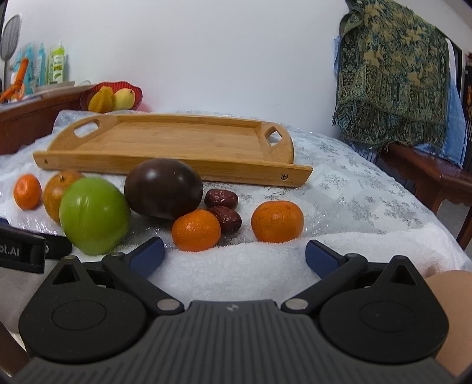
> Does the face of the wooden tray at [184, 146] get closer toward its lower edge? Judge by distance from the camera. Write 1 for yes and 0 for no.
1
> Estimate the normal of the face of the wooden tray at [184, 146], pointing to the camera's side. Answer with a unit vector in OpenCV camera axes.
(0.10, -0.88, -0.47)
